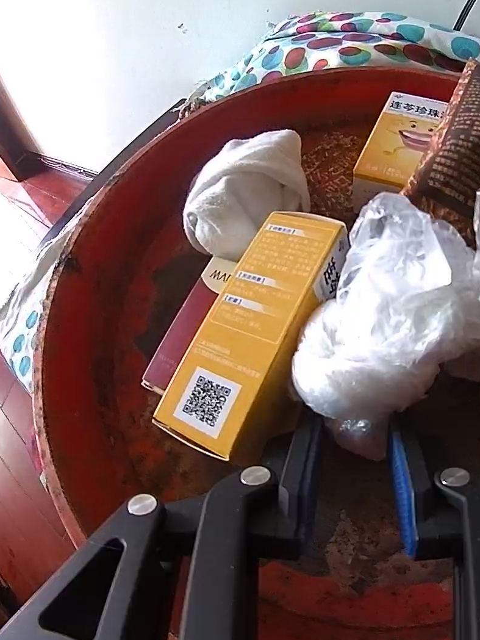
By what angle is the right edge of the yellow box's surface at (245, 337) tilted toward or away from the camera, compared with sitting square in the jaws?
2 deg toward the camera.
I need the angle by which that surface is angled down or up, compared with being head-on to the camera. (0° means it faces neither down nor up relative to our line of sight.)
25 deg up.
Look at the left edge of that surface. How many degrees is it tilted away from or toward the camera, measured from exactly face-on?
17 deg away from the camera.
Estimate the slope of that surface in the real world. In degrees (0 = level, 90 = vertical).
1 deg.
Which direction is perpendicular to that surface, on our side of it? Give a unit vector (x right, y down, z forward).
(-0.29, -0.44, -0.85)
